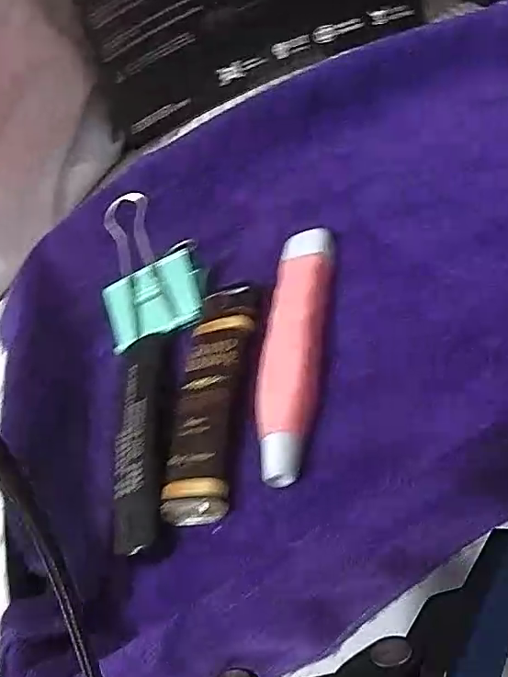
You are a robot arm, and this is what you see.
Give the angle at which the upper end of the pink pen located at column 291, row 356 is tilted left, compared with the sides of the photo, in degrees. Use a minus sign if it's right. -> -9
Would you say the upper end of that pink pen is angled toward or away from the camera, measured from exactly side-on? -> away from the camera
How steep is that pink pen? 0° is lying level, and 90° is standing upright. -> 3 deg
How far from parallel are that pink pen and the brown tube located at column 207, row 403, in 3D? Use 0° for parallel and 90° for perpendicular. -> 1 deg
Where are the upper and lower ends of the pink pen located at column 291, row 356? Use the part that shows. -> column 317, row 227 and column 277, row 487
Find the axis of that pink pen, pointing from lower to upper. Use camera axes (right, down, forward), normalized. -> x=0.17, y=-0.82, z=0.55
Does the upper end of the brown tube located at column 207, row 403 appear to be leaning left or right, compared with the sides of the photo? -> right
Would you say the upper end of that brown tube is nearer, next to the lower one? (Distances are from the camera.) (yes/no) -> no
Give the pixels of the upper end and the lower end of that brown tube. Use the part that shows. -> column 237, row 280 and column 191, row 528
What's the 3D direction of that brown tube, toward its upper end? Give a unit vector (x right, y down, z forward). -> x=0.18, y=-0.80, z=0.57
